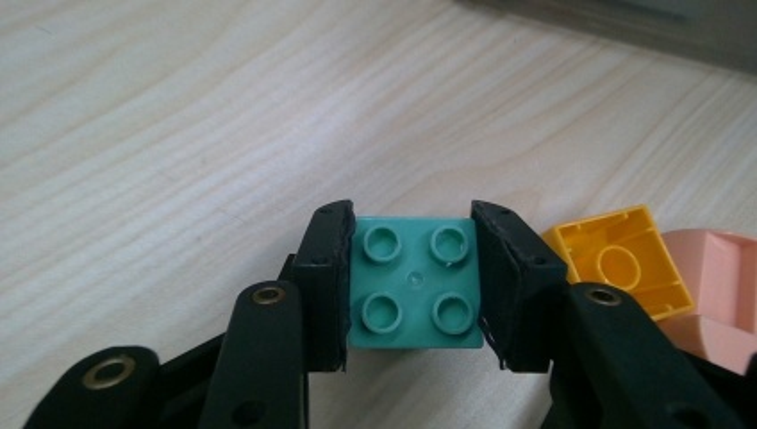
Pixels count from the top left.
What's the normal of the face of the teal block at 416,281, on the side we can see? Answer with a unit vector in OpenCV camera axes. (0.07, -0.31, -0.95)
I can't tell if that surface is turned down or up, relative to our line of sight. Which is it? Up.
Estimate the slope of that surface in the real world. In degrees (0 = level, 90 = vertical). 2 deg.
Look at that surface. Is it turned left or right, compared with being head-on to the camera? Right.
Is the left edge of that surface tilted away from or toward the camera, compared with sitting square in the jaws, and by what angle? 4 deg toward.
